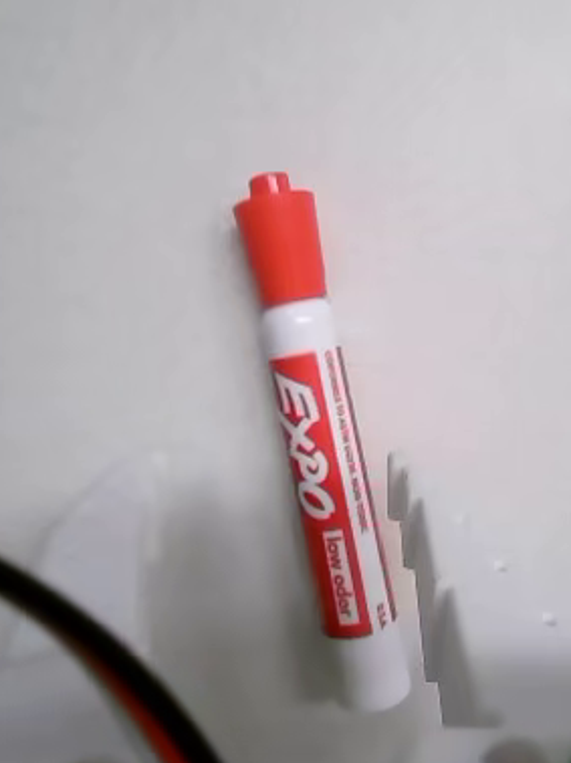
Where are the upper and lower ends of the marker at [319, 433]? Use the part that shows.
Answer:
[264, 174] and [378, 709]
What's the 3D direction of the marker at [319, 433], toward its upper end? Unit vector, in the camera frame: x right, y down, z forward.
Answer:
x=-0.21, y=-0.98, z=-0.05
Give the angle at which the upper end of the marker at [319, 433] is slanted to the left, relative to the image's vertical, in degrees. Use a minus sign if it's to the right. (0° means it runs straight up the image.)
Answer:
12
